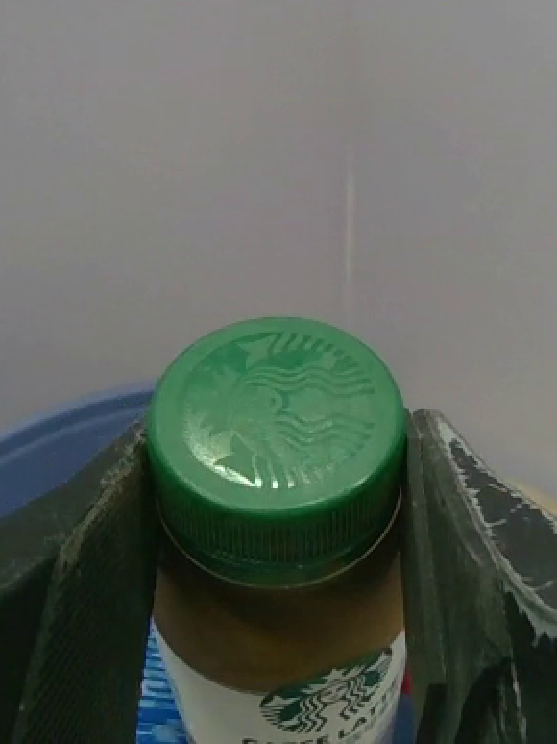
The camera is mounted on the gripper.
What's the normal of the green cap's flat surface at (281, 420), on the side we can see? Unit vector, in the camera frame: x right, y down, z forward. x=-0.04, y=-0.68, z=-0.73
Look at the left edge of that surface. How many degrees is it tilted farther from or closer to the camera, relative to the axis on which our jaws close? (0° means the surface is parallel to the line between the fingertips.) 0 deg
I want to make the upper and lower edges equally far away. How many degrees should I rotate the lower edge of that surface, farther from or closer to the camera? turn it farther from the camera by 40 deg
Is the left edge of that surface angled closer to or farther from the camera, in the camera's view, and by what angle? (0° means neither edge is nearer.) farther by 3 deg
